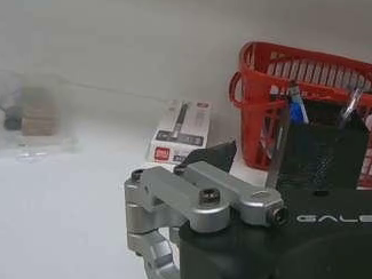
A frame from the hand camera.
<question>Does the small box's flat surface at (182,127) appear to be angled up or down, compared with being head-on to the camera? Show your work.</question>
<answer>Normal (right, down, forward): x=0.14, y=-0.89, z=-0.43
Result: up</answer>
